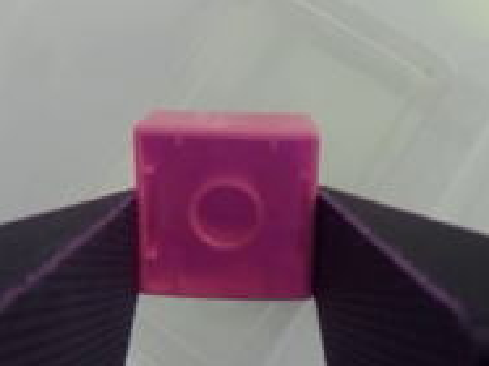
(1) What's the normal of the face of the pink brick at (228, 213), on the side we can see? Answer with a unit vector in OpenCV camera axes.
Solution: x=-0.02, y=0.31, z=-0.95
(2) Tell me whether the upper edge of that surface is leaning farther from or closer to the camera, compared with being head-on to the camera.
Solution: Closer.
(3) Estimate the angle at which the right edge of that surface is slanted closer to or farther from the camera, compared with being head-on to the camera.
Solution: 3° closer.
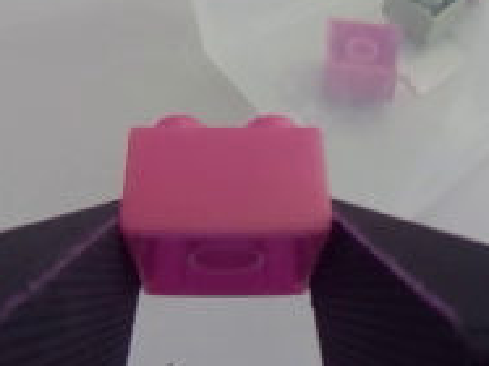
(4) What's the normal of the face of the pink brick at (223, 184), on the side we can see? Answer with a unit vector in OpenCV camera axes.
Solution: x=0.00, y=-0.42, z=-0.91
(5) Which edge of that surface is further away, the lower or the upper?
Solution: Upper.
